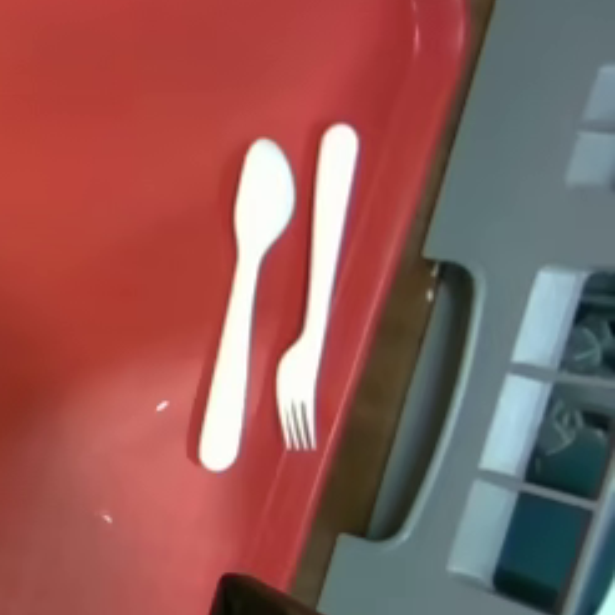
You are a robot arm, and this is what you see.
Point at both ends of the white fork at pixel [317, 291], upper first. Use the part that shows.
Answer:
[346, 125] and [288, 449]
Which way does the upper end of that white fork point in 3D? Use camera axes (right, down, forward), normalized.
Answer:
(0.15, -0.99, 0.00)
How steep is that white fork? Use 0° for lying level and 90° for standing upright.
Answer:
0 degrees
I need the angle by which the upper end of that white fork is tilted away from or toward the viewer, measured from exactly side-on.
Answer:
1 degree away from the viewer
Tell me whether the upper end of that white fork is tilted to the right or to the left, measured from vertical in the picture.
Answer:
to the right
